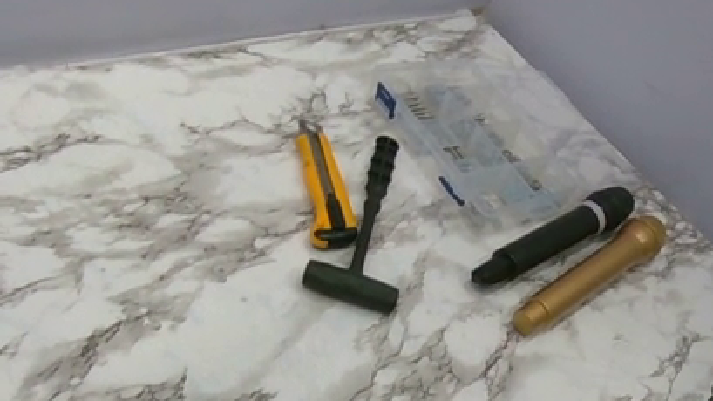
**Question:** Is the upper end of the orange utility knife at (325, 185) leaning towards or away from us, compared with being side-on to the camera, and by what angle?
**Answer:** Away from us by 45 degrees.

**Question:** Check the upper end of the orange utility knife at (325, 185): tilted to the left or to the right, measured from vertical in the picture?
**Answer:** To the left.

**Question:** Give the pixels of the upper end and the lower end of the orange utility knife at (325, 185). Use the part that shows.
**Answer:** (308, 120) and (341, 247)

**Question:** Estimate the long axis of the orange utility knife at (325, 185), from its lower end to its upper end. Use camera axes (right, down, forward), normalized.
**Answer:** (-0.18, -0.71, 0.68)

